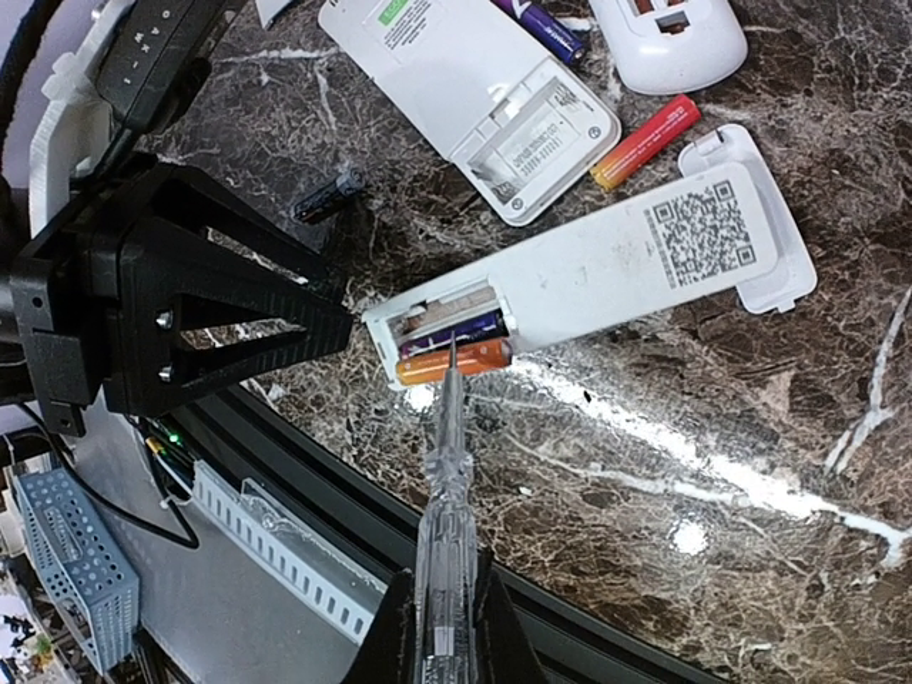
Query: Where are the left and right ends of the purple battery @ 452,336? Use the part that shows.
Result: 399,351 and 504,321
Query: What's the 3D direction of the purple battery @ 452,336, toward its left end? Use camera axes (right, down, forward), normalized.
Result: (-0.84, 0.23, 0.49)
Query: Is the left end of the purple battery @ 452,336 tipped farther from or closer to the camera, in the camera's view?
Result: Farther
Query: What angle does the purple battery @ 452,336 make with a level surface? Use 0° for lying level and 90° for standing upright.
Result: 0°
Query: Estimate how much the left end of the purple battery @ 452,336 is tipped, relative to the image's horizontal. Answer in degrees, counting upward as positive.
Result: -16
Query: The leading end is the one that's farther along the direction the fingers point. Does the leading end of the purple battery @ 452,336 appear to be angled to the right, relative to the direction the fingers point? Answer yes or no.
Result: No
